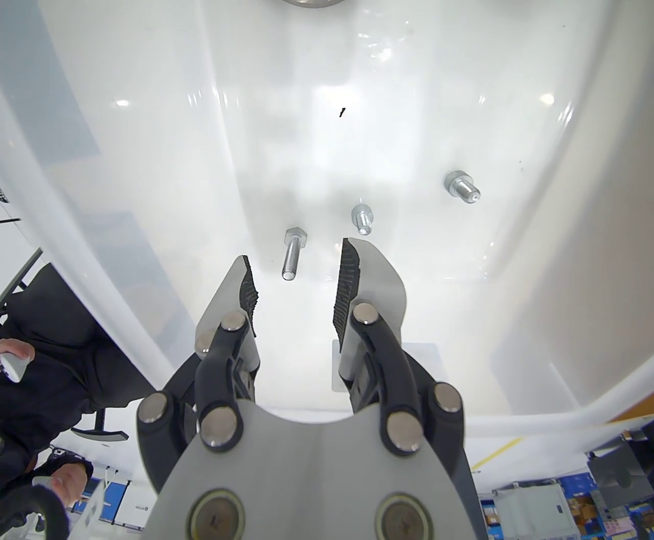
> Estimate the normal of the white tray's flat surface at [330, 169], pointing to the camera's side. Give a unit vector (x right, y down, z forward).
(-0.04, 0.64, -0.77)
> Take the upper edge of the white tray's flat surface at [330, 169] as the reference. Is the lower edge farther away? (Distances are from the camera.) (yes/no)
yes
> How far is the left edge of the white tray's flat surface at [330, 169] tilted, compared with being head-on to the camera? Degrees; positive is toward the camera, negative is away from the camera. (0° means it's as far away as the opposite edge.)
-1
